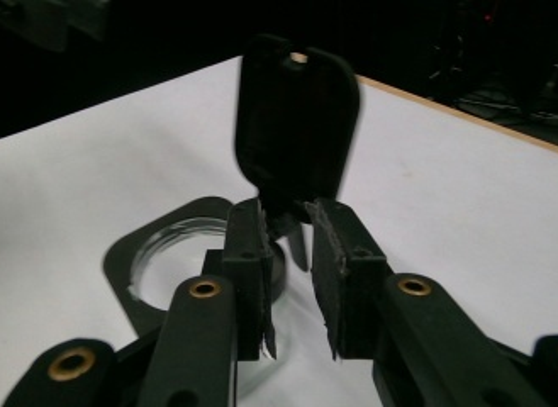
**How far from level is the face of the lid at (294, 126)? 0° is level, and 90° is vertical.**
72 degrees.

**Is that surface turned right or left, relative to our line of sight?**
Left.

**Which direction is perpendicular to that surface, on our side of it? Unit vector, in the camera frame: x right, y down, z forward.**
[-0.69, 0.24, -0.68]

